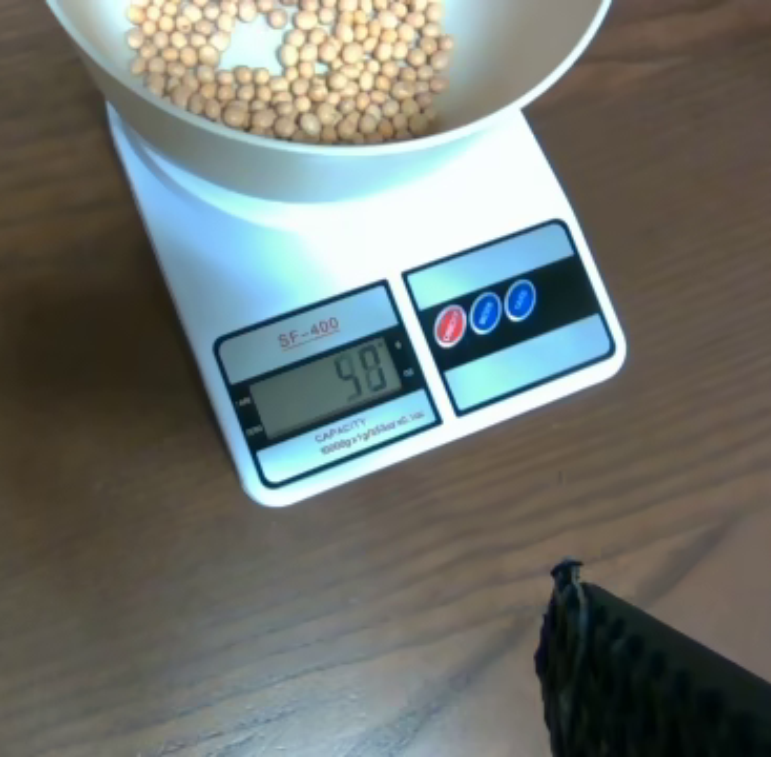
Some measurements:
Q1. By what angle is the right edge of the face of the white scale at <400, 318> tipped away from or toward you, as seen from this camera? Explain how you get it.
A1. Normal (right, down, forward): (0.29, -0.14, -0.95)
Result: Away from me by 18 degrees

